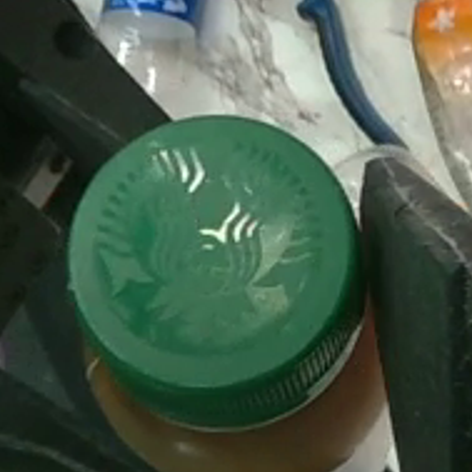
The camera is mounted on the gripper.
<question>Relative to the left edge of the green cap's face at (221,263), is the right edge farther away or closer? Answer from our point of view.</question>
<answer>closer</answer>
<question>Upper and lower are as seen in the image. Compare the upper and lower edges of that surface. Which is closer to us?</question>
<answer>lower</answer>
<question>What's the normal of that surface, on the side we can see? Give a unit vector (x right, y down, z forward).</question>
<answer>x=-0.15, y=-0.33, z=-0.93</answer>
